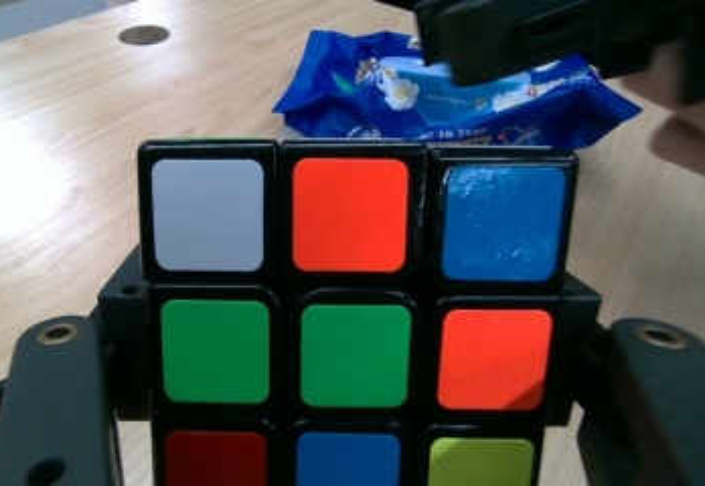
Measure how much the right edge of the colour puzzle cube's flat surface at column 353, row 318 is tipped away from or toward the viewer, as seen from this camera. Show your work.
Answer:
Normal (right, down, forward): x=0.11, y=0.13, z=-0.99
Result: 6° away
